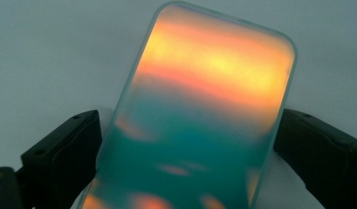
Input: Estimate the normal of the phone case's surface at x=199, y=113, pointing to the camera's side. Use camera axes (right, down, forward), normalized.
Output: (0.05, -0.09, -1.00)
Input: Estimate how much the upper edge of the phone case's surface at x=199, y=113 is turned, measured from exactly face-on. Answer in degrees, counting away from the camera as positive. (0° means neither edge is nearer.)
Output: 2
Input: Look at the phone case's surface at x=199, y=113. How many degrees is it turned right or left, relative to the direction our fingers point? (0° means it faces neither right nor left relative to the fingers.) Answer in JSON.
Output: {"direction": "none", "degrees": 0}
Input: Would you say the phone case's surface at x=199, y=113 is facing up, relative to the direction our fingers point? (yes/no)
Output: yes
